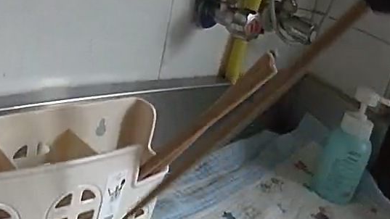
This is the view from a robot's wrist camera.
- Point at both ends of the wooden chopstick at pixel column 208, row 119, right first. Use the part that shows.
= column 275, row 58 and column 139, row 179
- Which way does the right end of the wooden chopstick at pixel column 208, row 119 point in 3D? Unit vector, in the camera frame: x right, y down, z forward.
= [0.68, -0.61, -0.41]
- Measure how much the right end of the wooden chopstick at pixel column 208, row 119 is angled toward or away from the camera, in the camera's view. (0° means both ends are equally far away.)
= toward by 25 deg
